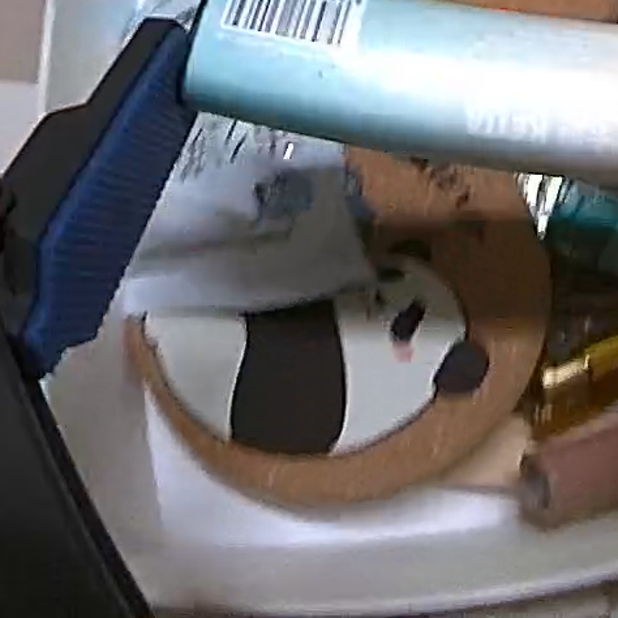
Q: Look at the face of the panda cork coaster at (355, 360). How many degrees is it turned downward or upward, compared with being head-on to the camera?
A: 6 degrees up
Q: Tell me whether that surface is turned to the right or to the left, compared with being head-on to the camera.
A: Left
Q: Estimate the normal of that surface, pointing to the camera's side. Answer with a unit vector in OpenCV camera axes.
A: x=-0.41, y=-0.16, z=-0.90
